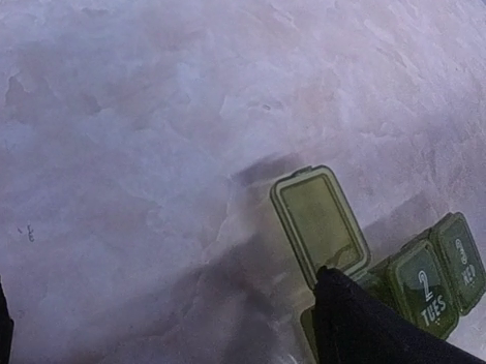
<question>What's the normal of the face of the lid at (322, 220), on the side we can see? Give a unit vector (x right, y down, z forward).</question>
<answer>(0.39, -0.28, -0.88)</answer>
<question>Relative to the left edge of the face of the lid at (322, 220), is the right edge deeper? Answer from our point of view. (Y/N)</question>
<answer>Y</answer>
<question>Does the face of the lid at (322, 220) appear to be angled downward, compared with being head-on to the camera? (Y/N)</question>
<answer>N</answer>
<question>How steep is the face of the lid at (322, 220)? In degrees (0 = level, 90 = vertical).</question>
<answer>5°</answer>
